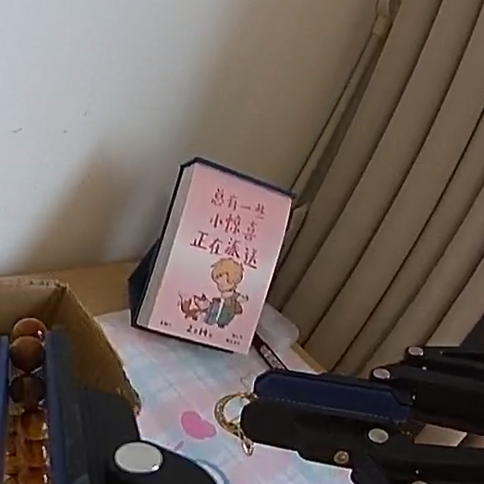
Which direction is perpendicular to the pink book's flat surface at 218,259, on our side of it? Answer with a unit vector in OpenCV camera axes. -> x=0.40, y=0.06, z=-0.92
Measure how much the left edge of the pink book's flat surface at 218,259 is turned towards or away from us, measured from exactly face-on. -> Towards by 21 degrees.
